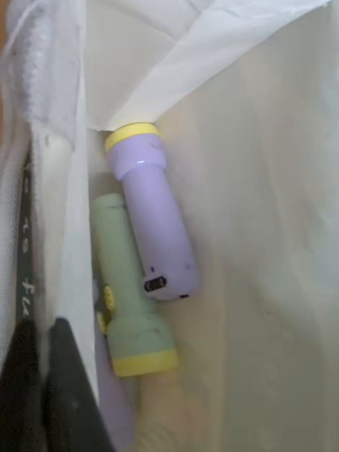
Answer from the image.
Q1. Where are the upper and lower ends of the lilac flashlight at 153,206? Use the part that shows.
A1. 129,124 and 179,298

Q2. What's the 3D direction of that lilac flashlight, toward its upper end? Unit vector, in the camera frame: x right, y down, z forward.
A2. x=-0.26, y=-0.96, z=0.05

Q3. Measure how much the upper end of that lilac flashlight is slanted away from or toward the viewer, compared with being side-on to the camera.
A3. Away by 6°

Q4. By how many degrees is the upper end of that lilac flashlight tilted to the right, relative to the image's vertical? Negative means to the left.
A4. -16

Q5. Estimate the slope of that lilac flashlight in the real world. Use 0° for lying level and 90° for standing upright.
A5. 2°

